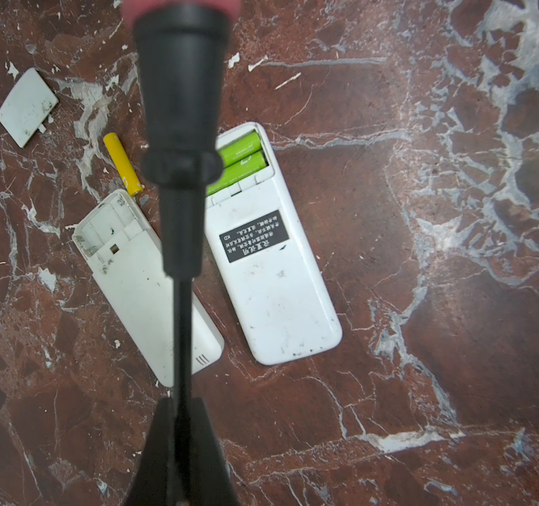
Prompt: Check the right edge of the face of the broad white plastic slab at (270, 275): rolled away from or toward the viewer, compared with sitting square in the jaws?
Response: Toward.

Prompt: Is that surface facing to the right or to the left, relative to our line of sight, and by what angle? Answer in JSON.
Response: {"direction": "none", "degrees": 0}

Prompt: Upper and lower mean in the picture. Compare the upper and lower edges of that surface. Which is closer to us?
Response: The upper edge.

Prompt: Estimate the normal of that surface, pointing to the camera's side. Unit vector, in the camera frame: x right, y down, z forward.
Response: [-0.01, 0.12, -0.99]

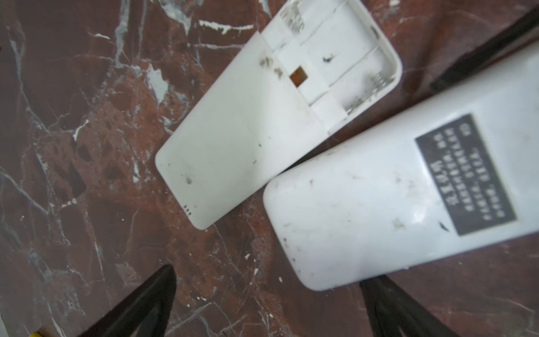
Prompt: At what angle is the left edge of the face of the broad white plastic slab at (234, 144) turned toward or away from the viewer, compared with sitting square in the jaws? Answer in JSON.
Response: {"direction": "away", "degrees": 19}

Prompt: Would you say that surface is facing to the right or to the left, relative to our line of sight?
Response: Left.

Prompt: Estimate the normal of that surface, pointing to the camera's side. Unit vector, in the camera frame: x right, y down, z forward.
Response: [-0.31, 0.25, -0.92]

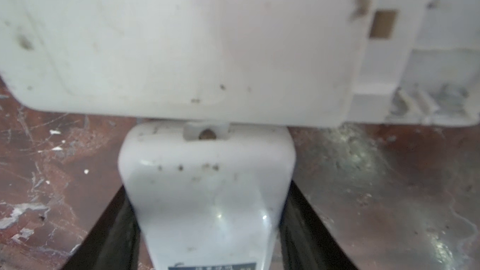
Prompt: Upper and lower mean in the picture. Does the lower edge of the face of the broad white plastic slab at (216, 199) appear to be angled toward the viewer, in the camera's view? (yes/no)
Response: No.

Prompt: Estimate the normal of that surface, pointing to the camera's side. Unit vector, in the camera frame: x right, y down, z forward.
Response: [0.07, 0.72, -0.69]

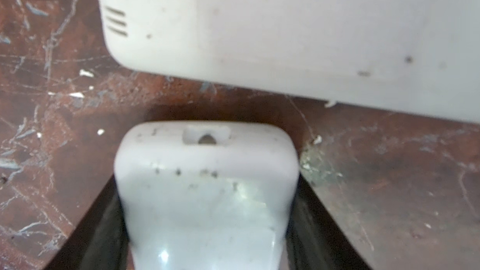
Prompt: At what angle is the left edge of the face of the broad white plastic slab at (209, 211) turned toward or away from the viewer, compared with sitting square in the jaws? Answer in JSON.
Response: {"direction": "away", "degrees": 2}

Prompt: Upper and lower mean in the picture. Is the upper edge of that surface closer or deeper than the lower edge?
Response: Closer.

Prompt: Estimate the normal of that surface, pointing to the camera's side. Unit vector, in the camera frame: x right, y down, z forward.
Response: [0.07, 0.62, -0.78]

